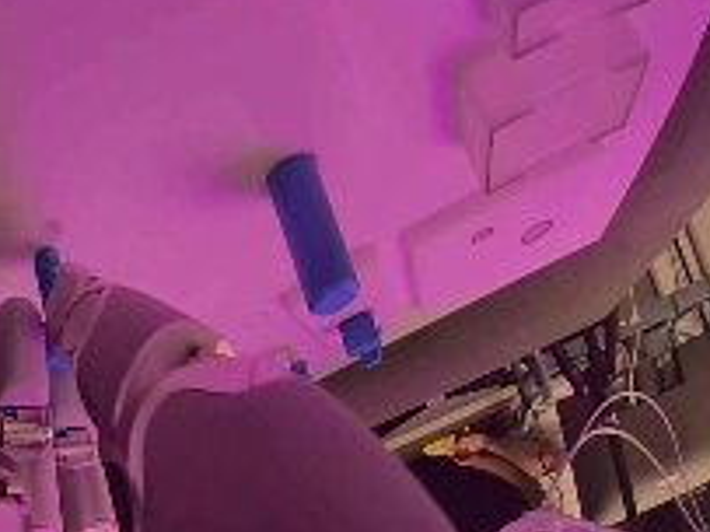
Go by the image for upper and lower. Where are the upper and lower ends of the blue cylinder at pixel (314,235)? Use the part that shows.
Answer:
(286,158) and (338,312)
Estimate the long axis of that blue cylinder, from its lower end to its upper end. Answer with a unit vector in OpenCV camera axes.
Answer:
[-0.35, -0.83, 0.43]
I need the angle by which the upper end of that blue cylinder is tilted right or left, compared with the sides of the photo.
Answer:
19 degrees left.
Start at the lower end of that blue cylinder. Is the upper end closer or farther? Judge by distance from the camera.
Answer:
Farther.
